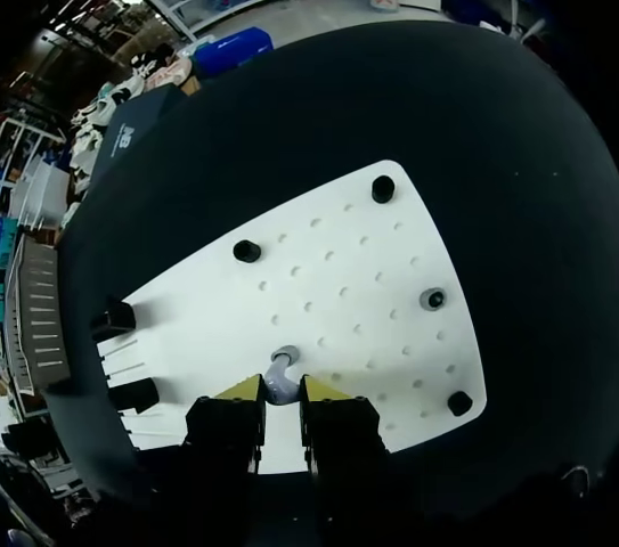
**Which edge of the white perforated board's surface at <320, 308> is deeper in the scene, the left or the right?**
Left

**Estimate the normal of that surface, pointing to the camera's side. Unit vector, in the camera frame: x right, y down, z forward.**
x=-0.21, y=-0.10, z=-0.97

